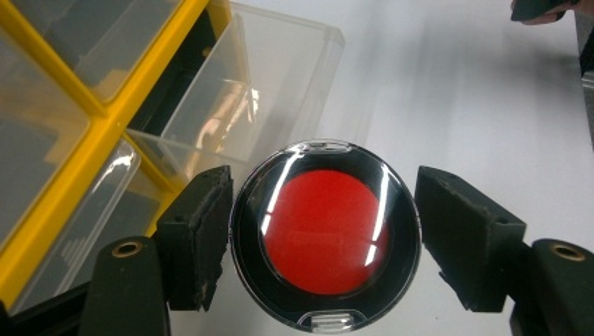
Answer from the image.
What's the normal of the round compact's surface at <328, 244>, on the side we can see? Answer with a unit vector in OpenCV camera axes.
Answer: [0.01, -0.32, -0.95]
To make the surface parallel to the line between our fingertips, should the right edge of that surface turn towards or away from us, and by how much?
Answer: turn it 1° towards us
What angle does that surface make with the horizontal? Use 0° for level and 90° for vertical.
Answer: 8°
